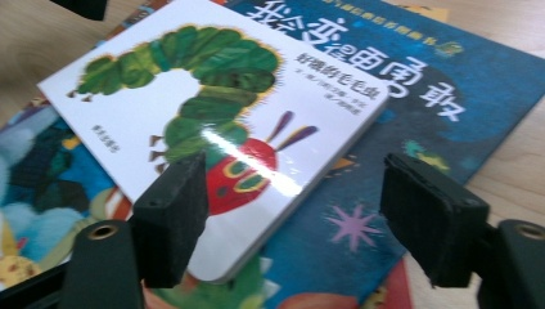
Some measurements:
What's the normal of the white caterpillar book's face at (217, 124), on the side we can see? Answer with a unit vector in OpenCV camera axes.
x=-0.15, y=-0.51, z=-0.85
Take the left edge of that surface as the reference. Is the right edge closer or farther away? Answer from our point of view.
closer
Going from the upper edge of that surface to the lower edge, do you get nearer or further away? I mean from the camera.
nearer
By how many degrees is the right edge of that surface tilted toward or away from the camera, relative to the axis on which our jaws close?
9 degrees toward the camera
